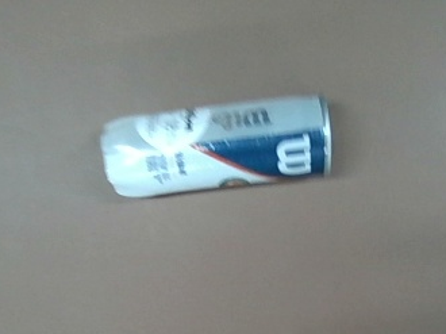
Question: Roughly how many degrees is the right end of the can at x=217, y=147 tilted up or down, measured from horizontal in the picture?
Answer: up by 7°

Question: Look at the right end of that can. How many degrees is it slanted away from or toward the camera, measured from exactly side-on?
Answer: toward by 5°

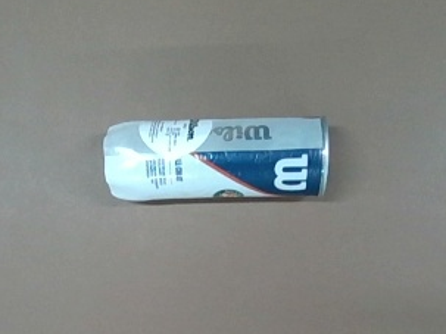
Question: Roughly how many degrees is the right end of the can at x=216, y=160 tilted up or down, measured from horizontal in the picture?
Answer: down by 1°

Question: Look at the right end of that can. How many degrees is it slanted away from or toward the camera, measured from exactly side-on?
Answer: toward by 4°

